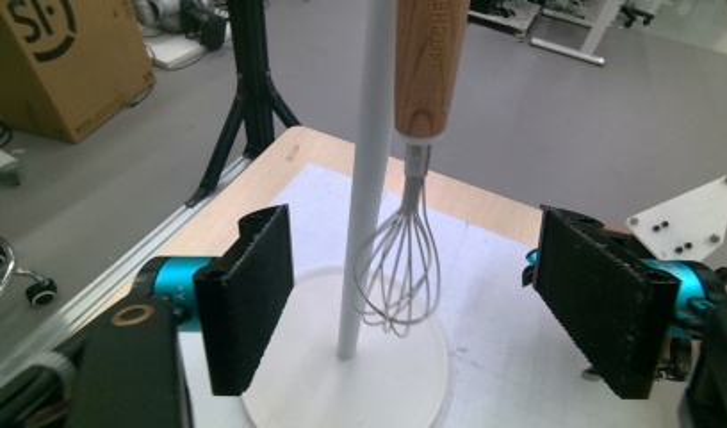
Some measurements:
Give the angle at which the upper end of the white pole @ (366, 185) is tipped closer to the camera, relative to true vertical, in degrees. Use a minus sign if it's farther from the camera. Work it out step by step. Ends: upper (390, 0); lower (344, 359)
Axis, lower to upper (right, down, forward): x=0.09, y=-0.69, z=-0.71
Up: x=0.14, y=-0.71, z=-0.69
Result: 2
